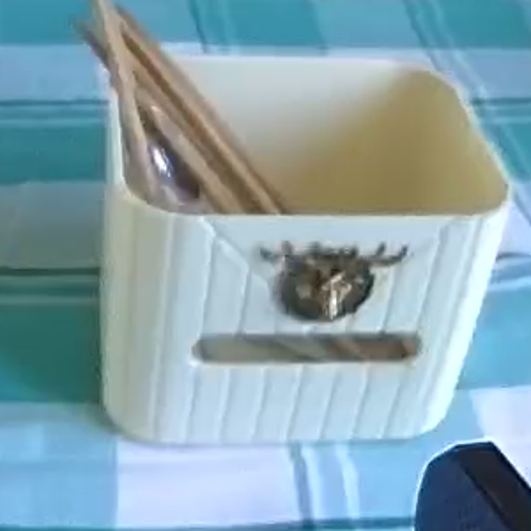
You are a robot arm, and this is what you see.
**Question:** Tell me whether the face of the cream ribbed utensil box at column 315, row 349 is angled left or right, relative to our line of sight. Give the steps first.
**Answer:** Normal (right, down, forward): [0.14, 0.63, -0.76]
Result: right

